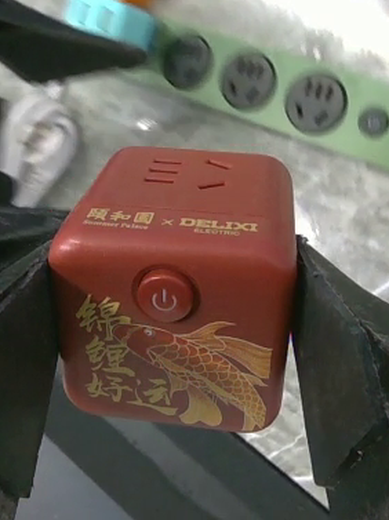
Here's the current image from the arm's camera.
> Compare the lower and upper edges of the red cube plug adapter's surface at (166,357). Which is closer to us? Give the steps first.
Normal (right, down, forward): x=-0.11, y=0.54, z=-0.83
Result: upper
